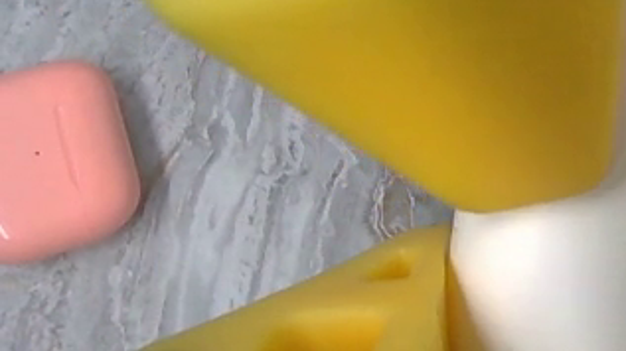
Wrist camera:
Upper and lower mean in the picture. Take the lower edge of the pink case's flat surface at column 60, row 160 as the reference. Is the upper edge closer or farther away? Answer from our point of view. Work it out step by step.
Normal (right, down, forward): [0.10, -0.11, -0.99]
Result: farther away
